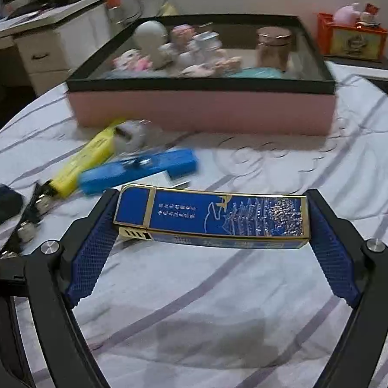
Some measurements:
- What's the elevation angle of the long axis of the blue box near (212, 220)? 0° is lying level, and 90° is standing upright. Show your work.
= Ends: right (310, 223); left (115, 208)
Axis, left to right (right, down, forward): (0.99, 0.09, -0.07)
Up: (-0.11, -0.61, -0.79)
Result: 6°.
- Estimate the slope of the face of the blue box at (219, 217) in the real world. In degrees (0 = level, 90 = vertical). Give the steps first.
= Normal (right, down, forward): (-0.03, -0.46, -0.89)
Up: (-0.11, -0.61, -0.79)
Result: 11°.
